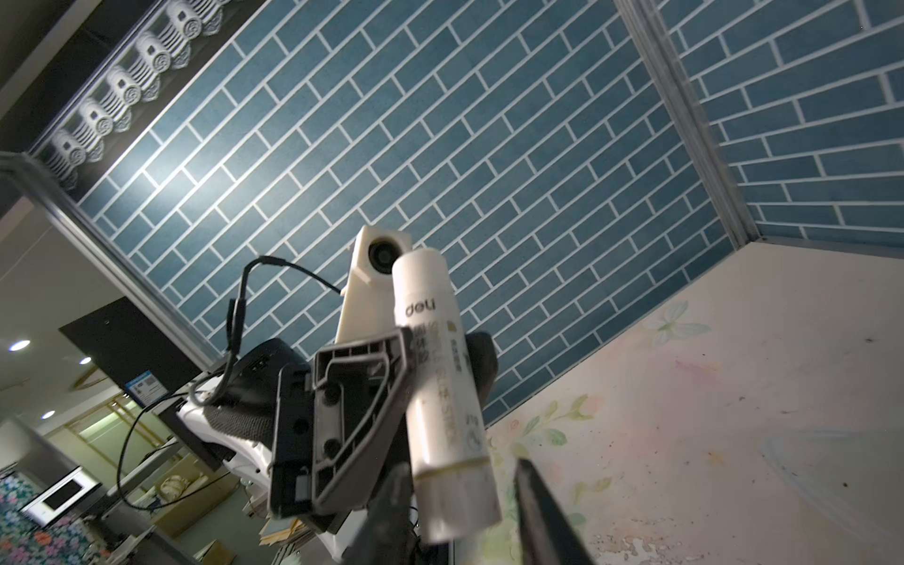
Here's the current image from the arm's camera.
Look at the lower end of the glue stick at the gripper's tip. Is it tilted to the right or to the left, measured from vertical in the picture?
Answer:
right
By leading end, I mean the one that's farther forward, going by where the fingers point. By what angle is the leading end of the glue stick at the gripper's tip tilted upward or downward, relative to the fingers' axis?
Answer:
36° up
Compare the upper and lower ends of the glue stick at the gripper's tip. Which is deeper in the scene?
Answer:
upper
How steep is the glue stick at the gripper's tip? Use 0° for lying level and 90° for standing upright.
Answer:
43°
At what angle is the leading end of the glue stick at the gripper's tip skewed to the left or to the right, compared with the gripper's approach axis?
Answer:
13° left
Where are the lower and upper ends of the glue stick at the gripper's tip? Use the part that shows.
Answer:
(466, 537) and (420, 247)
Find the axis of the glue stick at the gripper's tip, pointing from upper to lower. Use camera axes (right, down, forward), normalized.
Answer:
[0.18, 0.85, -0.49]
